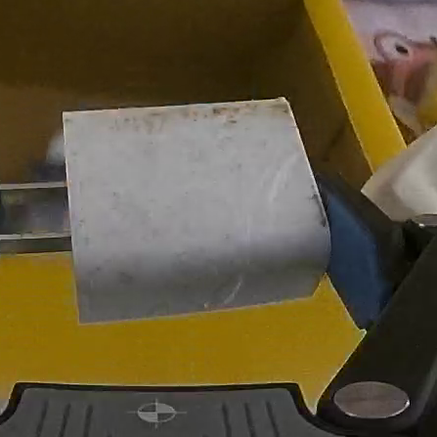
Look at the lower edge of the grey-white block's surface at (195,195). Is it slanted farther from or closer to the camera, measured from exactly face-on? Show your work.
Normal (right, down, forward): x=0.08, y=-0.51, z=-0.86
Result: closer
